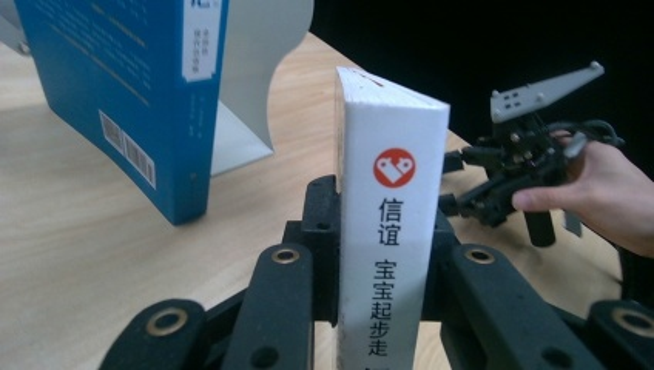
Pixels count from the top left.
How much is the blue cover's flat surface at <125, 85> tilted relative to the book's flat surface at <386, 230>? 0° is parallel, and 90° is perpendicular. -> 35 degrees
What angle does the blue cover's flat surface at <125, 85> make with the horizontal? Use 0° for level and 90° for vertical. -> 89 degrees
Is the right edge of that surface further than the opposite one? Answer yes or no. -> No
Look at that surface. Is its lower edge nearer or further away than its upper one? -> Further away
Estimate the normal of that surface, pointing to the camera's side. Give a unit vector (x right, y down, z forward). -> x=-0.56, y=0.44, z=-0.70
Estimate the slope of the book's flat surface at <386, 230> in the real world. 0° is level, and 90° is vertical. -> 67 degrees
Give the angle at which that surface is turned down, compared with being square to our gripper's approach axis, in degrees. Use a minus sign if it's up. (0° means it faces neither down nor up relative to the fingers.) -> 2
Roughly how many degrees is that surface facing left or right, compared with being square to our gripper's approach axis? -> 1 degree left
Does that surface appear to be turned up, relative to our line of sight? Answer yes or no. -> No
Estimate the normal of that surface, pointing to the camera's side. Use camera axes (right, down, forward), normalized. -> x=-0.02, y=0.33, z=-0.94
